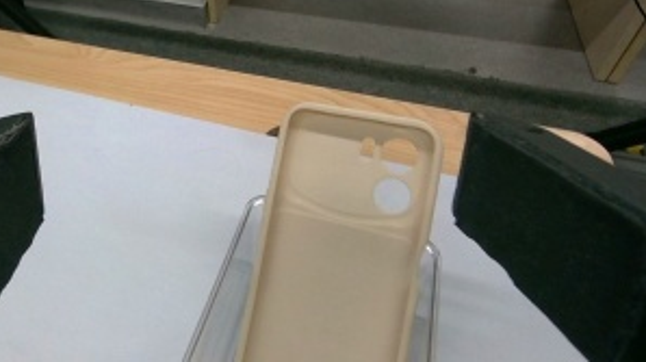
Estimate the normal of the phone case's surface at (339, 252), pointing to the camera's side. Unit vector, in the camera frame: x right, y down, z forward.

x=-0.02, y=-0.04, z=-1.00

